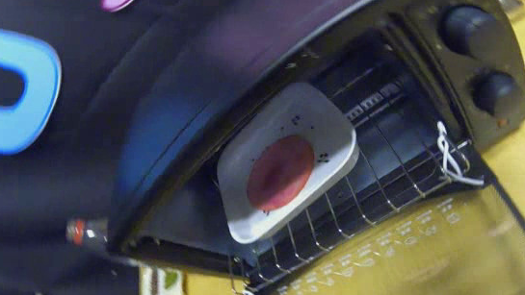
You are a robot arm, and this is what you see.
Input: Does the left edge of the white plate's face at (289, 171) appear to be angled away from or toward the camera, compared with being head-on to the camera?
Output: Away.
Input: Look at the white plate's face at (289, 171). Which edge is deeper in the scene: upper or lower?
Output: Upper.
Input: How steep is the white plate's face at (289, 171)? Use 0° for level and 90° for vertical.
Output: 3°.
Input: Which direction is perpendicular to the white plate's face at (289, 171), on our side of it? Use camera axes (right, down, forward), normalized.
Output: x=-0.71, y=-0.41, z=-0.57
